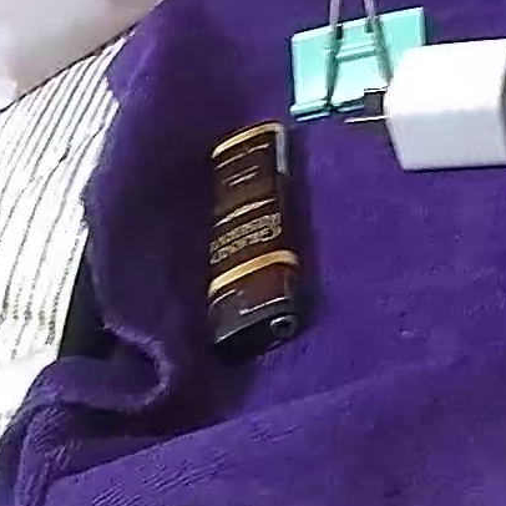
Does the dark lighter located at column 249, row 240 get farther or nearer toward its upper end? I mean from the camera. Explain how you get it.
Ends: upper column 249, row 122; lower column 257, row 359
Axis, lower to upper (right, down, forward): x=-0.06, y=-0.67, z=0.74
Result: farther
